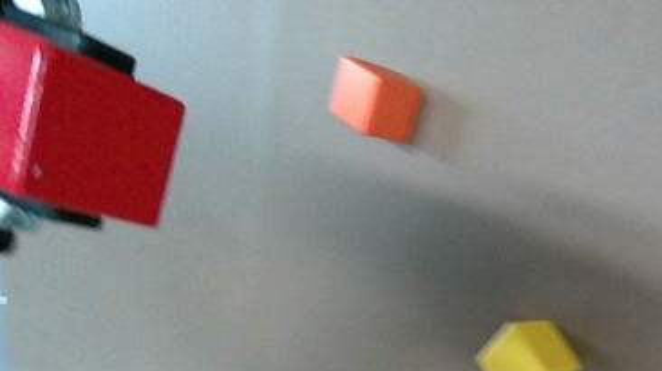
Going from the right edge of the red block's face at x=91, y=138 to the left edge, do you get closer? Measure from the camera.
Yep.
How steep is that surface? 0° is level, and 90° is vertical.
78 deg.
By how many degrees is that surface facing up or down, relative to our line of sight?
Down by 11 deg.
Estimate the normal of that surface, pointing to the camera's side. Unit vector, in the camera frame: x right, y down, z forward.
x=0.40, y=0.23, z=-0.89
